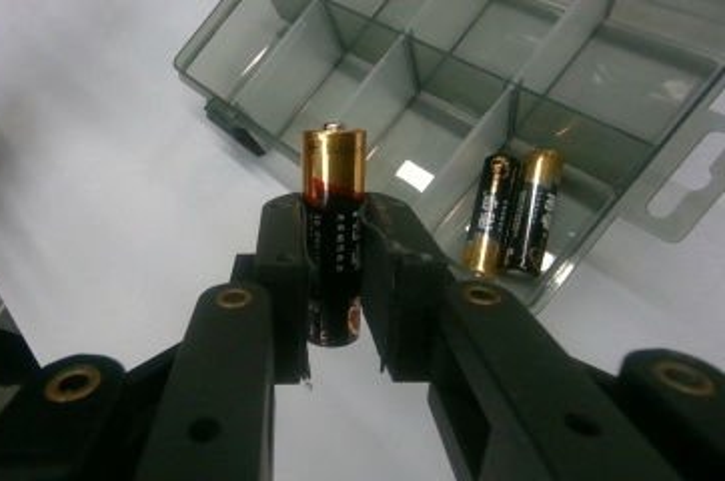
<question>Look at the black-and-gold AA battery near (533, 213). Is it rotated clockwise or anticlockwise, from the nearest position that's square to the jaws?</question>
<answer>Clockwise.</answer>
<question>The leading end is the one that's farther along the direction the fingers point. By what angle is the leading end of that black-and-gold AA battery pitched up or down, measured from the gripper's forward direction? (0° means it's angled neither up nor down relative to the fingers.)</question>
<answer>Up by 64°.</answer>
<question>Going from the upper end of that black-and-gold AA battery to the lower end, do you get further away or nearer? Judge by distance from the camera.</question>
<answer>Nearer.</answer>
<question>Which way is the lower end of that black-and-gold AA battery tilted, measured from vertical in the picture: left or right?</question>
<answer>Left.</answer>
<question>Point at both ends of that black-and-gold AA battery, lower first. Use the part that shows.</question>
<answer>(520, 273) and (546, 150)</answer>
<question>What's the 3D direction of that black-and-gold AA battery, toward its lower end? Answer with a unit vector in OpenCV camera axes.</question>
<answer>[-0.25, 0.95, -0.17]</answer>
